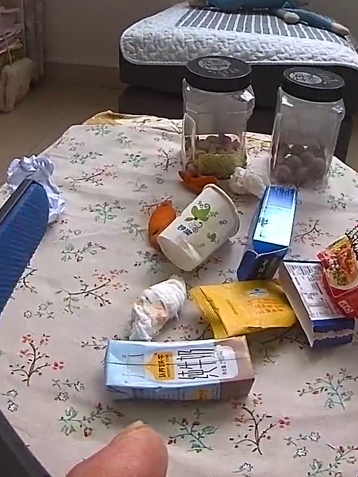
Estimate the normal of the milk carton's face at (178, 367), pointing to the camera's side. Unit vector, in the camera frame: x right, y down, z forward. x=0.01, y=-0.70, z=-0.72
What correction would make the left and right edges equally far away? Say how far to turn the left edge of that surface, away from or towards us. 0 degrees.
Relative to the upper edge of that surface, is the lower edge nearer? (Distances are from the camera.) Yes.
